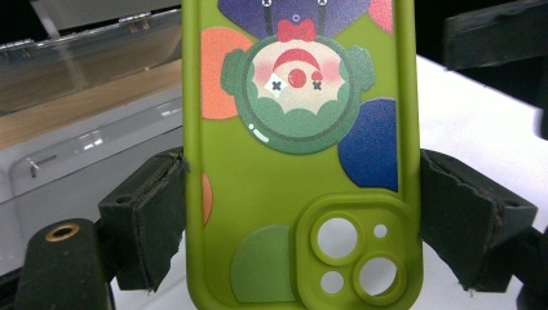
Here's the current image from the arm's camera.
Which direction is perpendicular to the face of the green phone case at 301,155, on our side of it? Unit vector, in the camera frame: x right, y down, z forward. [-0.02, -0.01, -1.00]
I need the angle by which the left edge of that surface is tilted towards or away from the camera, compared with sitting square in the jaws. Away by 1°
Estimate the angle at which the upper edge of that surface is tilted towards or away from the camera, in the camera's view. Away by 1°
